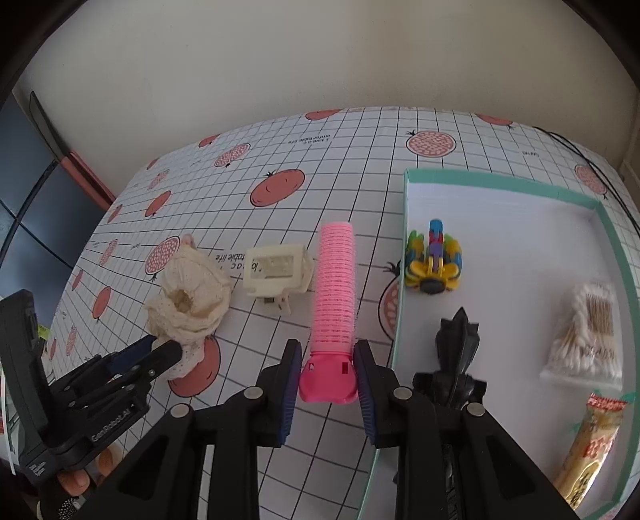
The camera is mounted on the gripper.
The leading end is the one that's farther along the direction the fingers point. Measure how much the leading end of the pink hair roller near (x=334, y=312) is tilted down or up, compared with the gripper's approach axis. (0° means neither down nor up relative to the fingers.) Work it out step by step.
Ends: upper (x=338, y=222); lower (x=329, y=403)
Axis, lower to upper (right, down, forward): (0.07, -0.88, 0.47)
Fingers: (0.02, -0.17, 0.99)
Result: 52 degrees up
